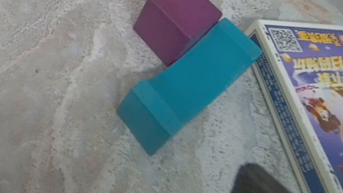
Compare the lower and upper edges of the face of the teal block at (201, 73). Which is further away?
Upper
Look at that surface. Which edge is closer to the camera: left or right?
Left
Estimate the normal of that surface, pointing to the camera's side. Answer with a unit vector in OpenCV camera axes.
x=0.30, y=-0.42, z=-0.86
